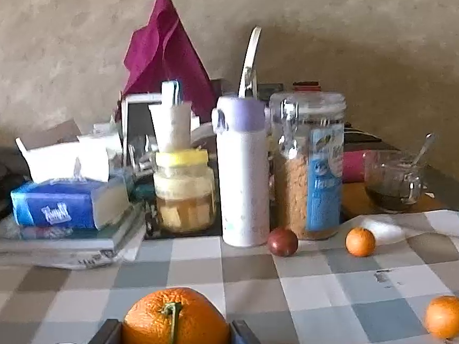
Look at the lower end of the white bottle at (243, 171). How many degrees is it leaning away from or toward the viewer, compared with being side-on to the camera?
away from the viewer by 14 degrees
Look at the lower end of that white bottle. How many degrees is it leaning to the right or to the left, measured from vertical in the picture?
to the right by 2 degrees
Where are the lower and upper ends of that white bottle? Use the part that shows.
(245, 246) and (239, 95)
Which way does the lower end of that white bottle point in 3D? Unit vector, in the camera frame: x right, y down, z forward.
(0.05, 0.97, 0.24)
